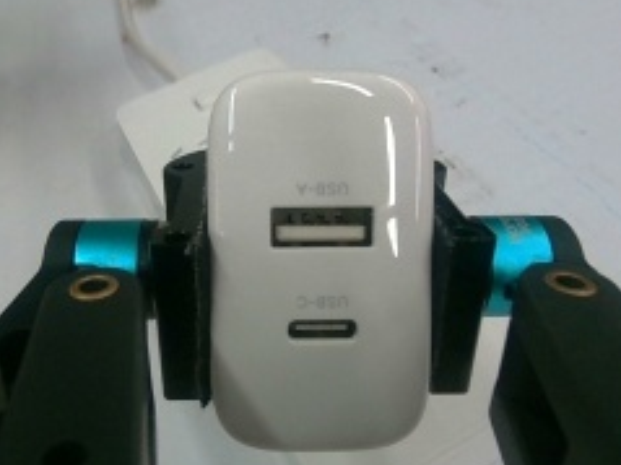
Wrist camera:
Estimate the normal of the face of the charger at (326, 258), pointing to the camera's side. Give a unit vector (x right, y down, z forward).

(0.07, 0.07, -1.00)

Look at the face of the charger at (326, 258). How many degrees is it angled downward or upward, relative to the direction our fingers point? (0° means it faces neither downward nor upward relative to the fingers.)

15° up

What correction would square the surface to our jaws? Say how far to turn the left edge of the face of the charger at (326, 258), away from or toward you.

turn it 2° toward me

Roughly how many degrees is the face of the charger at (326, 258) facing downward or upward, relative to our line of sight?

6° down

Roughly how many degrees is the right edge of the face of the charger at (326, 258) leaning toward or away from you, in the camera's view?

6° away

